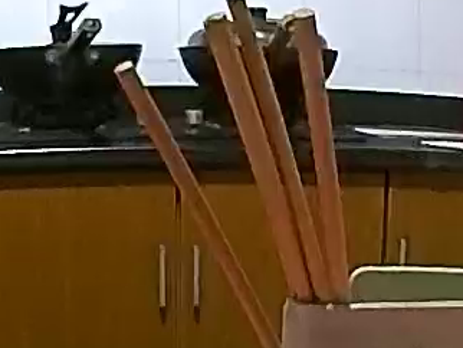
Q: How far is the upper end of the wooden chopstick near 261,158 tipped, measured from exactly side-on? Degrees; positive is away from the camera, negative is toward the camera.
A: -21
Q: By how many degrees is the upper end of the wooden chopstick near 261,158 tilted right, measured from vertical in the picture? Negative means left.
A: -18
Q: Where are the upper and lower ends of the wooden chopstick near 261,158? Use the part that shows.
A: 212,16 and 306,303
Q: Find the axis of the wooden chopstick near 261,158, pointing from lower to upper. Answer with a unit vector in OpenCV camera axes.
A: x=-0.29, y=-0.89, z=-0.36
